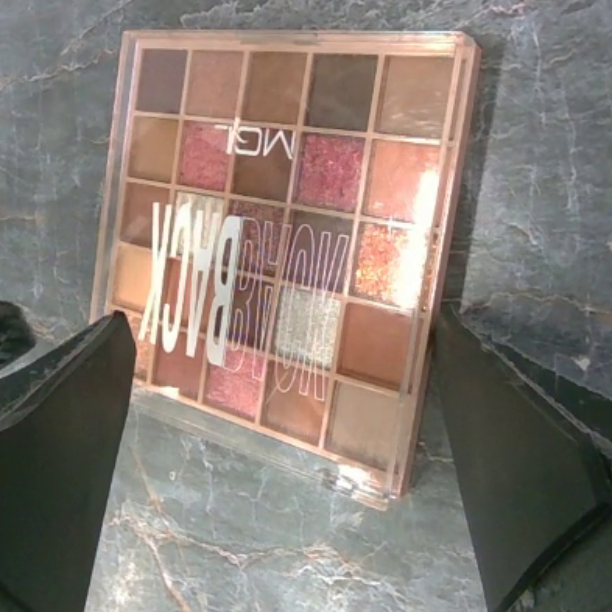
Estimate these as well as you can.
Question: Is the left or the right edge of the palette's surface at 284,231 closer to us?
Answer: Right

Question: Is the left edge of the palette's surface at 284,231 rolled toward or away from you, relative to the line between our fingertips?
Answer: Away

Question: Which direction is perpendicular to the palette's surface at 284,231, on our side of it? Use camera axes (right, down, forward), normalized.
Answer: (-0.51, 0.07, -0.86)

